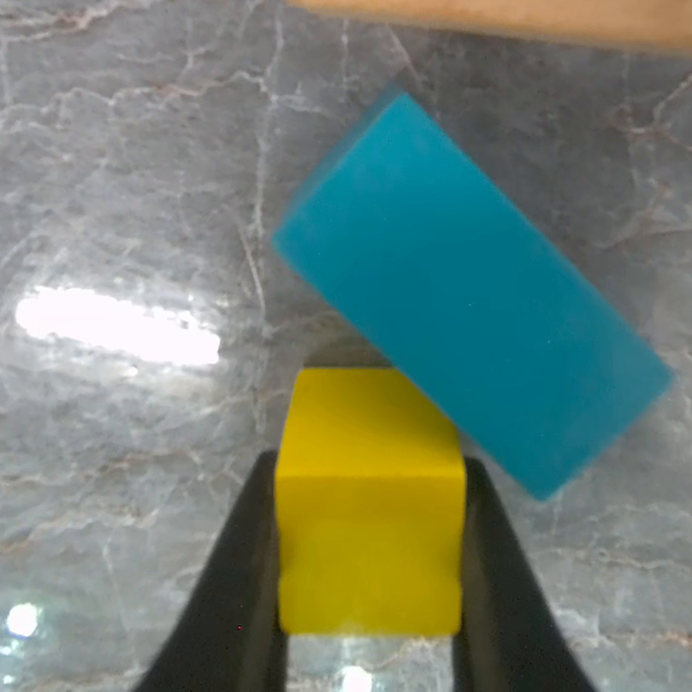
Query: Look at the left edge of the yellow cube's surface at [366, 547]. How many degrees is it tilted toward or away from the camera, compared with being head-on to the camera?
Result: Toward by 3 deg
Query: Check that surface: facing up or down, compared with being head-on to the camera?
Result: Down
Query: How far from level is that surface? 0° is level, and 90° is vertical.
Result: 2 deg
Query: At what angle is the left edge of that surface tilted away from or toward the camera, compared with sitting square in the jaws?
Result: Toward by 2 deg
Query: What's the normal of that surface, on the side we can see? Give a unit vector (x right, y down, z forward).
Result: [0.00, 0.42, -0.91]
